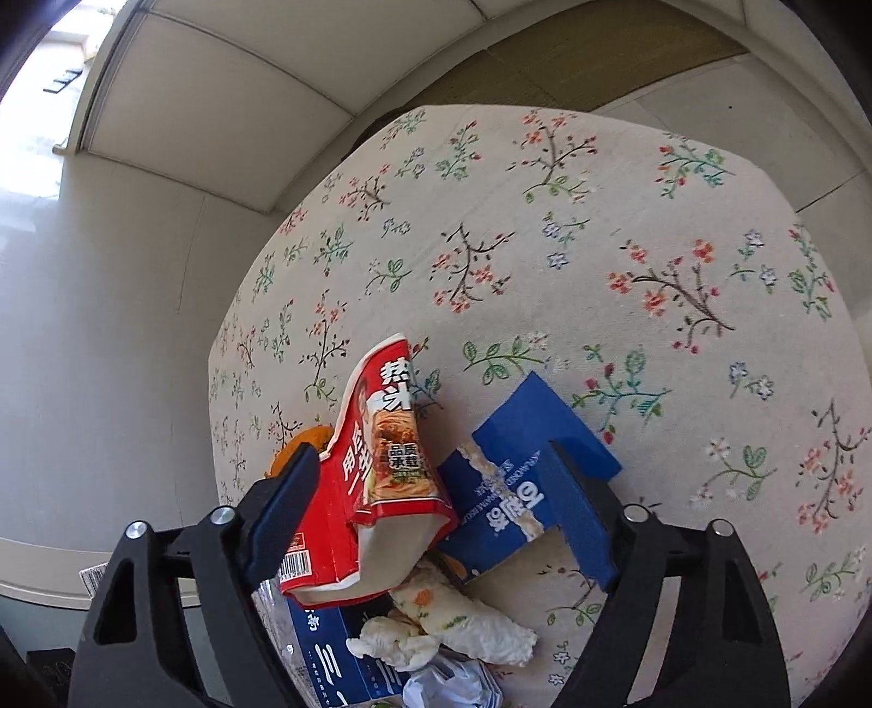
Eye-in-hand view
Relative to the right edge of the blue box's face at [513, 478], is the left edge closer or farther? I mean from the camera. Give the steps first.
Normal (right, down, forward): [-0.59, -0.19, -0.79]
Result: Farther
